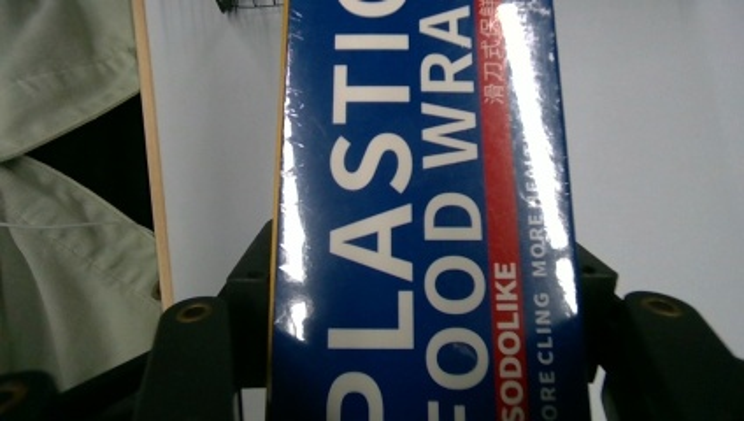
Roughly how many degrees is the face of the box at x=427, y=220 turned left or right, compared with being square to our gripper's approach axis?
1° left

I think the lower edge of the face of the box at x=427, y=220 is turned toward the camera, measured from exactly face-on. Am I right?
yes

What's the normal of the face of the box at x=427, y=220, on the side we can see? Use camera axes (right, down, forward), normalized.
(-0.01, -0.18, -0.98)

